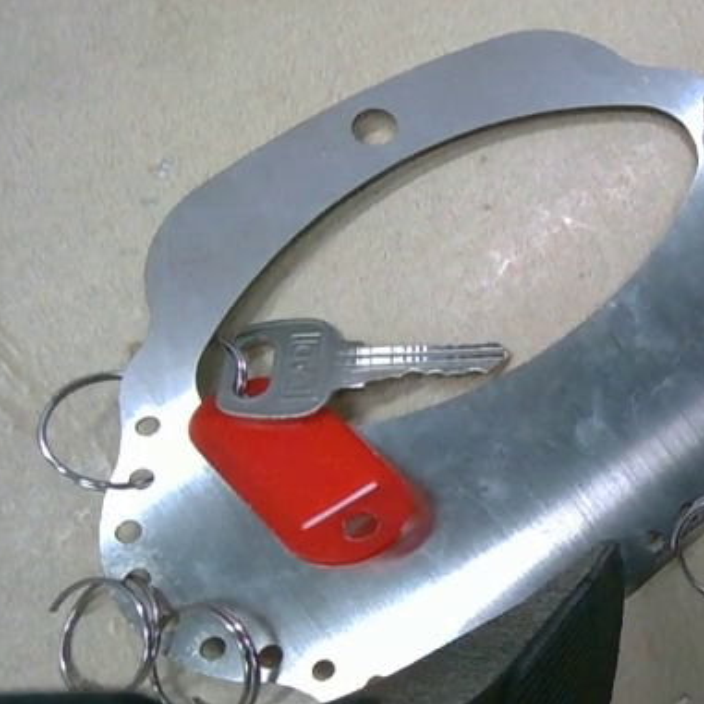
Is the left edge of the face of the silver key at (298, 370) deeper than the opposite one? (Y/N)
Y
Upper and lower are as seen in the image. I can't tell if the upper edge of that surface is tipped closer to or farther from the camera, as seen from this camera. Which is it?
farther from the camera
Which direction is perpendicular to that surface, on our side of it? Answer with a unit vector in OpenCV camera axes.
[-0.20, -0.59, -0.78]
